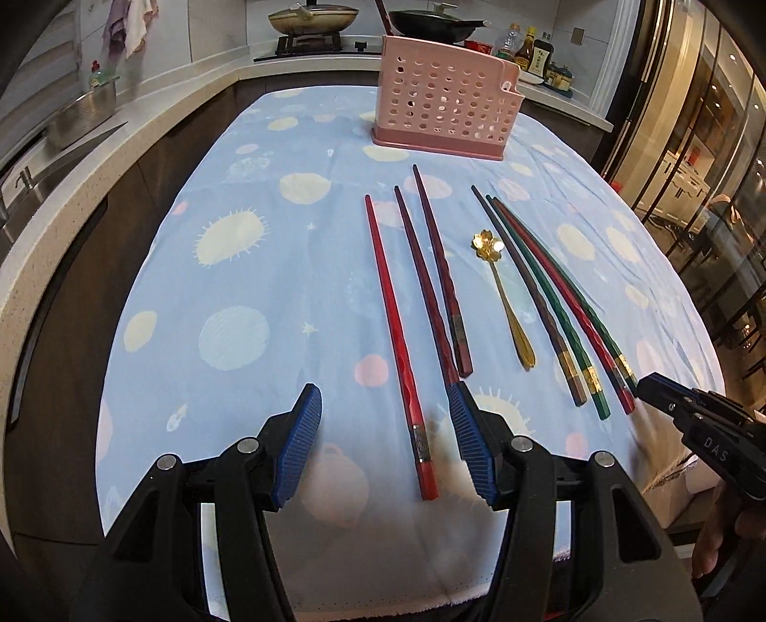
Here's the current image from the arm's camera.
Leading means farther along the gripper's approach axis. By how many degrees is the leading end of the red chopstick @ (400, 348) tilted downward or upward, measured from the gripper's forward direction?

40 degrees up

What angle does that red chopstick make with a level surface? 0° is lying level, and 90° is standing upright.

1 degree

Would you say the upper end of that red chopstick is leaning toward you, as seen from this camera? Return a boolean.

False

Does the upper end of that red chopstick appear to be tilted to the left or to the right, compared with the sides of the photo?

Left

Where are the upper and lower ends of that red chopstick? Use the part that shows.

(366, 195) and (431, 500)

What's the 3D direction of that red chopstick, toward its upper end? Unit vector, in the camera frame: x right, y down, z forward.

[-0.16, -0.82, 0.55]

